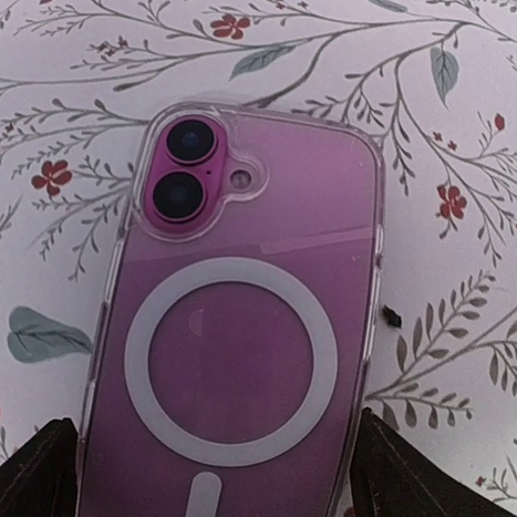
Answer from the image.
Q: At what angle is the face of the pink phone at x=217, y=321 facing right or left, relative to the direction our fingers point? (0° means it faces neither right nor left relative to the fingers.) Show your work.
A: Normal (right, down, forward): (0.08, -0.19, -0.98)
Fingers: (-0.12, -0.45, 0.89)
Result: left by 3°
